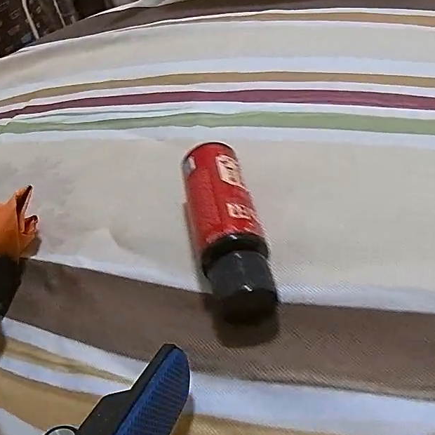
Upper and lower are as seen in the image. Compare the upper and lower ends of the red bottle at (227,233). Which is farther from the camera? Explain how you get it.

Ends: upper (205,143); lower (253,321)
Axis, lower to upper (right, down, forward): [-0.20, -0.76, 0.62]
Result: the upper end

